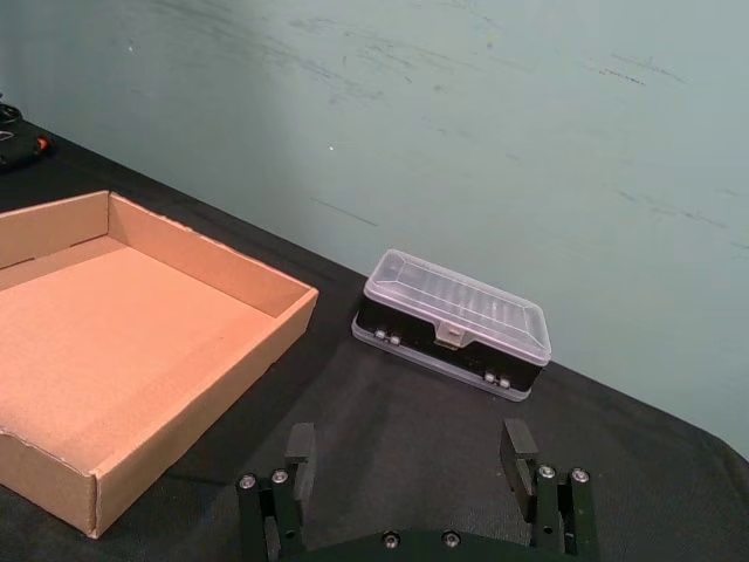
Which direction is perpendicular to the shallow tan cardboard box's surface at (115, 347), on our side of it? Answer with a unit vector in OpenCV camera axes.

(0.31, -0.84, -0.45)

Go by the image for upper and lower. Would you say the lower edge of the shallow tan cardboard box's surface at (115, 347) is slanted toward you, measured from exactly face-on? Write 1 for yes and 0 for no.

1

